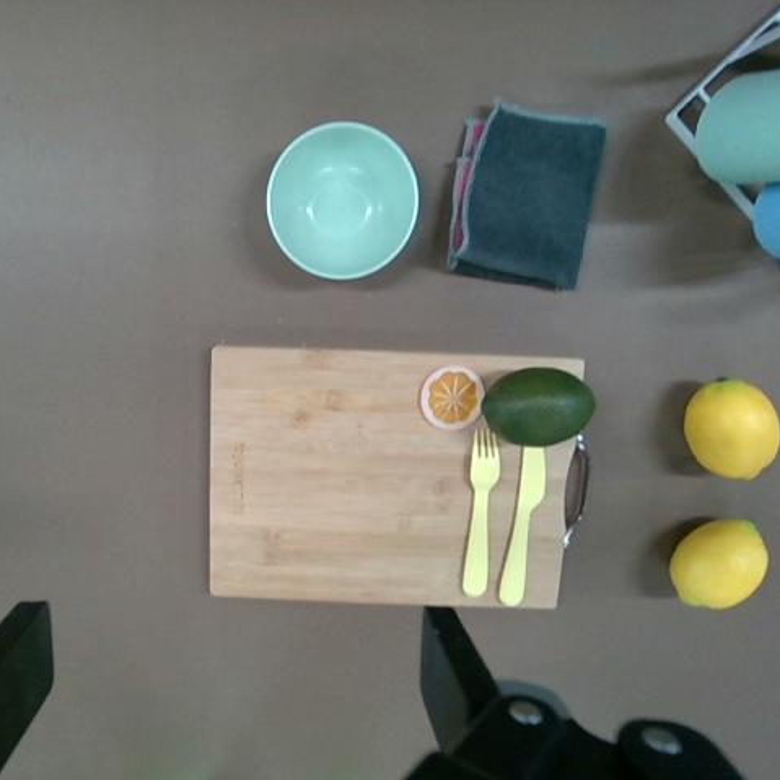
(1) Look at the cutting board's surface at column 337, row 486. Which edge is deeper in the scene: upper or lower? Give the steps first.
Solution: Normal (right, down, forward): (0.12, 0.17, -0.98)
Result: lower
